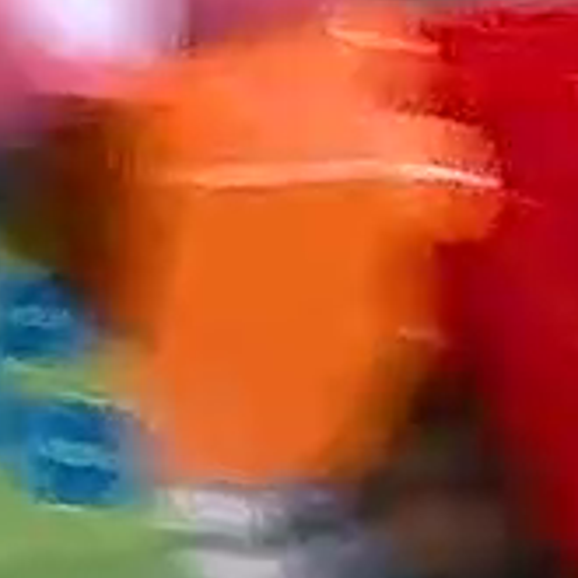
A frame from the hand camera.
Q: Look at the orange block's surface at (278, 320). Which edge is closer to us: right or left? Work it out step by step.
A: Normal (right, down, forward): (0.33, 0.61, -0.72)
Result: Left
